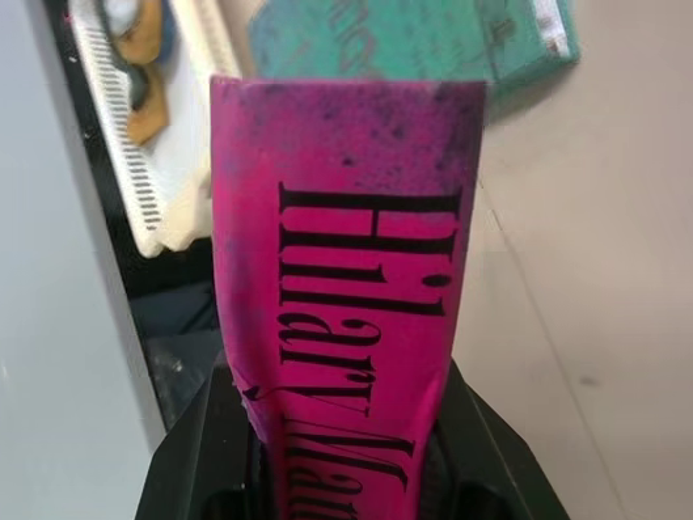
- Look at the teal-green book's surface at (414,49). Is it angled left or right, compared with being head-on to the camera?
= Left.
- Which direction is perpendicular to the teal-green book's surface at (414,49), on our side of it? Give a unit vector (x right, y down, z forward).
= x=-0.77, y=0.17, z=-0.61
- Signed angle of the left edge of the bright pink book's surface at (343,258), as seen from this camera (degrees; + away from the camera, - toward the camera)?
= 0
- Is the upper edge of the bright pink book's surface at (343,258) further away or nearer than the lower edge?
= Nearer.
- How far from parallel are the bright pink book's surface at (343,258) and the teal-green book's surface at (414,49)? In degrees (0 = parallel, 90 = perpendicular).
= 51°.
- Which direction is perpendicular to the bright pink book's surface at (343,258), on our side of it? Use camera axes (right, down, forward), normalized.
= x=0.01, y=0.22, z=-0.98
